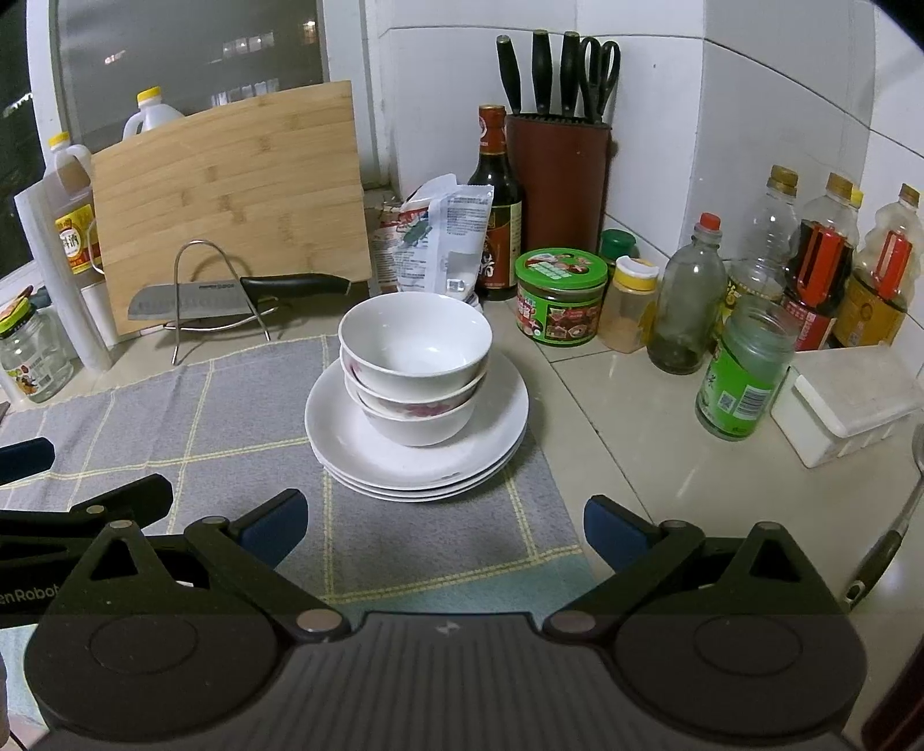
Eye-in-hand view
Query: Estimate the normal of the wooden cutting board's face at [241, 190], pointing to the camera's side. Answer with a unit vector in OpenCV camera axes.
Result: [0.24, 0.33, -0.91]
